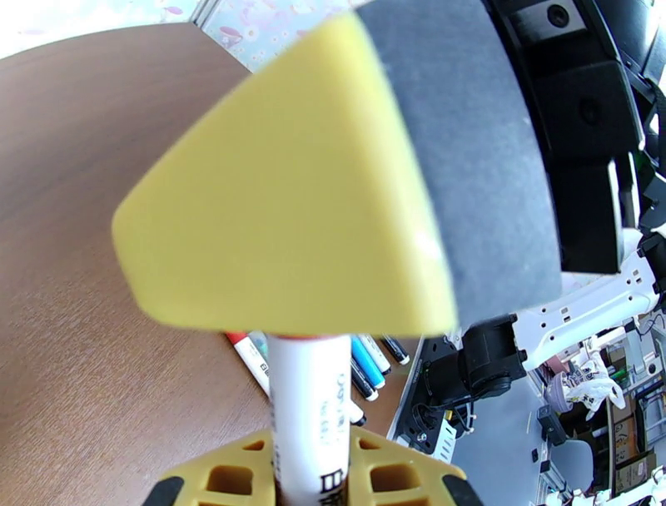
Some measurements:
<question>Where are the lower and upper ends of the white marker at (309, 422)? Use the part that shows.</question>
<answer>(307, 505) and (312, 335)</answer>
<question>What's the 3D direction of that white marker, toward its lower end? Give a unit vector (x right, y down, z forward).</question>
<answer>[-0.04, 0.99, 0.11]</answer>
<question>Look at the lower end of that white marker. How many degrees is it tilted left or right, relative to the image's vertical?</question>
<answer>left by 2°</answer>
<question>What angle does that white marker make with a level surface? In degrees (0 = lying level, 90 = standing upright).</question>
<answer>35°</answer>
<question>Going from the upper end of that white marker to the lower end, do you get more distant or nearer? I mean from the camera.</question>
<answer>more distant</answer>
